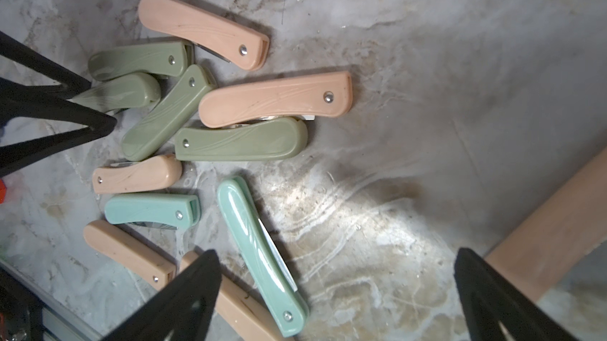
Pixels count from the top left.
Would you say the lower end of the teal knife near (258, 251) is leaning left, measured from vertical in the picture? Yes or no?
no

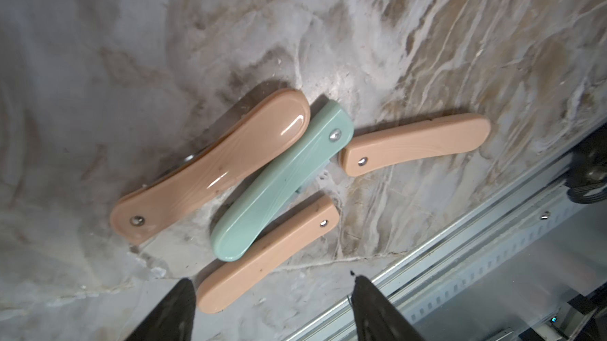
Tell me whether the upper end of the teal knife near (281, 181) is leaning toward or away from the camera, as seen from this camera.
toward the camera

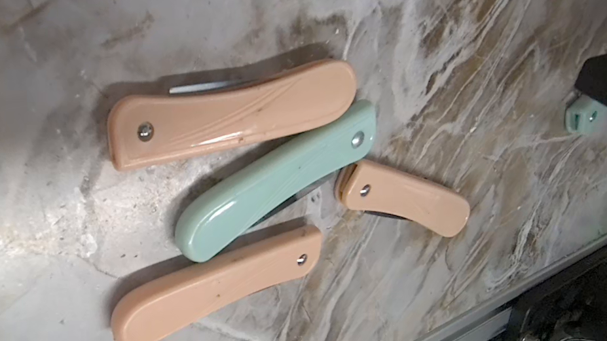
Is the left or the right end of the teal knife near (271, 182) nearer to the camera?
the left end

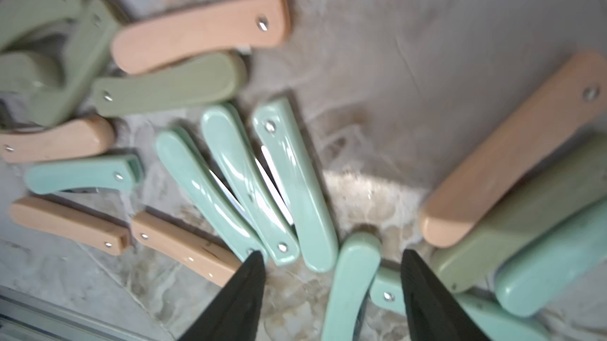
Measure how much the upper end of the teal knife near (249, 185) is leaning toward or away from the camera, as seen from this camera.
14 degrees toward the camera

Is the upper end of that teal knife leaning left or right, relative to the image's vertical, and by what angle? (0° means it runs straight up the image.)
28 degrees left

